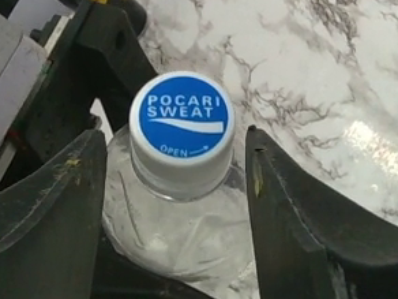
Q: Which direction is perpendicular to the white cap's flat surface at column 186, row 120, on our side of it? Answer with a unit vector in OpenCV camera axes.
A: x=0.06, y=-0.33, z=-0.94
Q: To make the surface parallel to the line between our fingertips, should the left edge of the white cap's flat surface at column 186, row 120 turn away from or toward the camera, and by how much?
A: Turn it away from the camera by 4°
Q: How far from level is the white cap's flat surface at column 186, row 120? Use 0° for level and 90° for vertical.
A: 35°
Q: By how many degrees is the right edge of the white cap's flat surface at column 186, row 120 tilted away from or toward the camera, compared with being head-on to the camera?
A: Away by 3°
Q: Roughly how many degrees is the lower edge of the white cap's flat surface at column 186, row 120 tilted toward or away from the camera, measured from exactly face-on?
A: Toward by 22°
